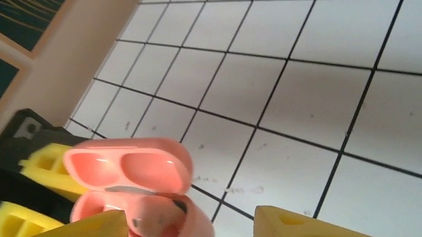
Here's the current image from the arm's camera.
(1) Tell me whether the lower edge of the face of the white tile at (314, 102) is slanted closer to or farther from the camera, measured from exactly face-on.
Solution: closer
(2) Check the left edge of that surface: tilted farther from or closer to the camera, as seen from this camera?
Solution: farther
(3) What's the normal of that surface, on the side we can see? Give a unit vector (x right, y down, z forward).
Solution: [-0.48, -0.42, -0.77]
